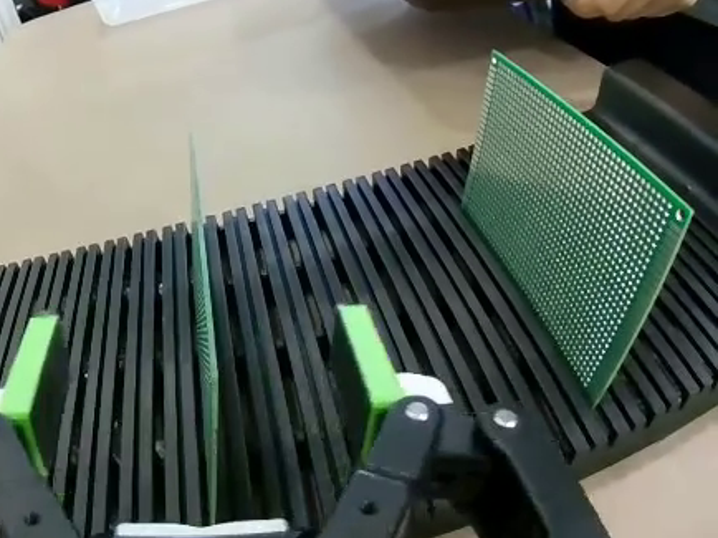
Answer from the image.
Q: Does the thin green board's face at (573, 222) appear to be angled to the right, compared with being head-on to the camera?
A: No.
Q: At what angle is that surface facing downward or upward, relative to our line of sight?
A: Downward by 6°.
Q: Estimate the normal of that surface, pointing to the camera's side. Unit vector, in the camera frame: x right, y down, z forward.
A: [-0.95, 0.06, -0.30]
